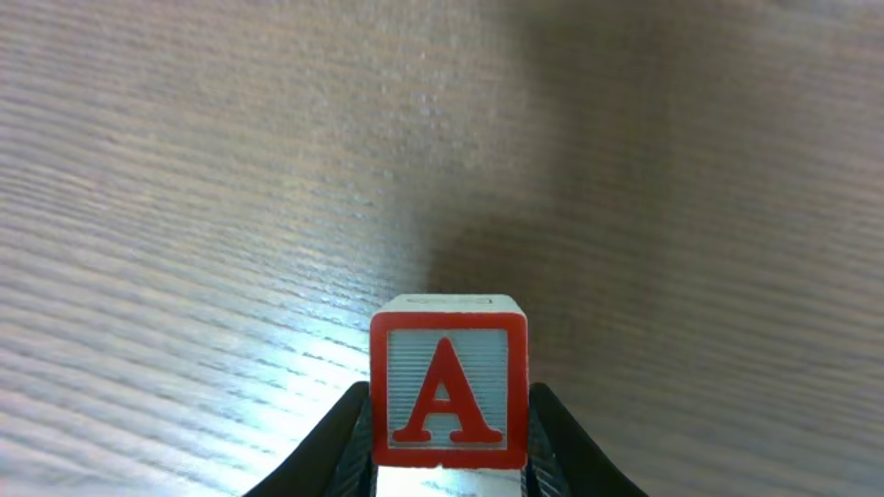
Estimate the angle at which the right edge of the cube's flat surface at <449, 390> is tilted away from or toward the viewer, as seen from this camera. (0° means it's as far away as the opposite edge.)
away from the viewer by 1°
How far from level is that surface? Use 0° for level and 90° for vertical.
3°
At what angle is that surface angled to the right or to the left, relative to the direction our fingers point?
to the right by 1°
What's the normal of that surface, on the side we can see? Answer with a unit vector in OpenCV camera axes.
(0.00, -0.03, -1.00)
